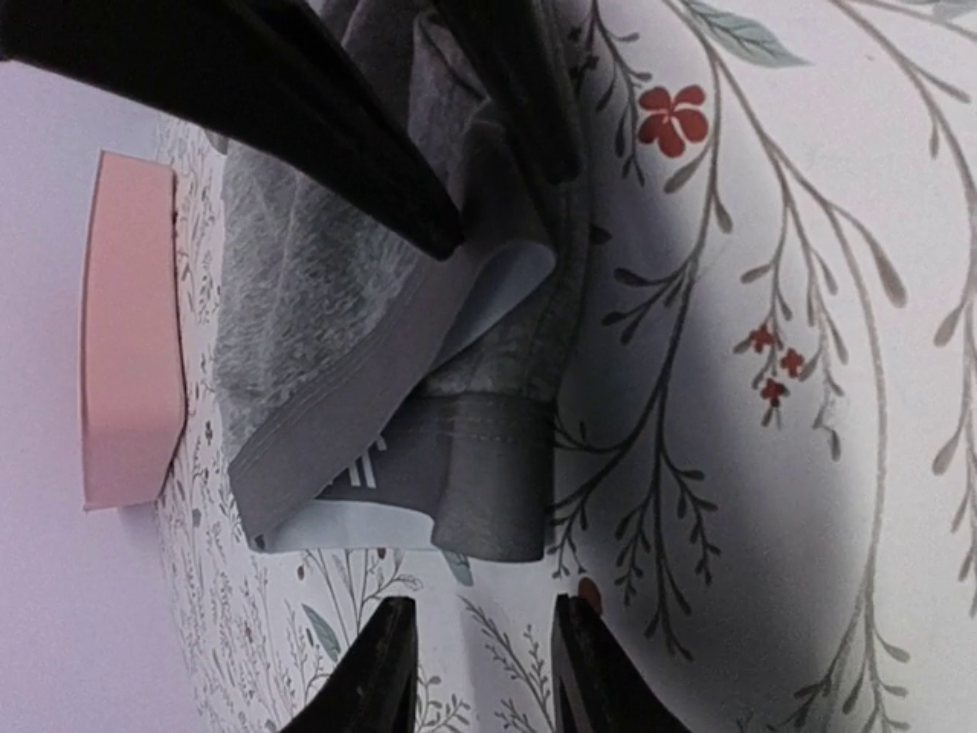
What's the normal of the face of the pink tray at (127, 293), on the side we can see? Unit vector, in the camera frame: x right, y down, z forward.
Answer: (0.69, -0.51, -0.52)
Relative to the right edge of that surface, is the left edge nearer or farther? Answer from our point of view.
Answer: nearer
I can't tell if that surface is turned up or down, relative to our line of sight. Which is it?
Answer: up
